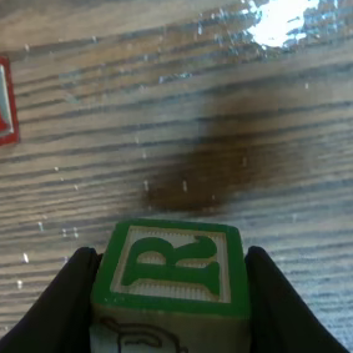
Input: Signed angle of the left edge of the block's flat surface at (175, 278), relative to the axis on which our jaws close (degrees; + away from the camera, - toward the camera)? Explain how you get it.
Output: Normal (right, down, forward): [0.05, -0.83, -0.56]
Line between the fingertips: [1.00, 0.01, 0.04]
Result: -1
